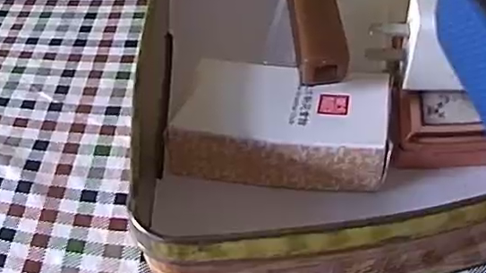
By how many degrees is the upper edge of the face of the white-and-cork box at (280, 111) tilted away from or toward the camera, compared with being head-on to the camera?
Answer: away from the camera by 43°
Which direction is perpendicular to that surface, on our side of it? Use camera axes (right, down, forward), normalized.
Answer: x=-0.05, y=-0.65, z=-0.76
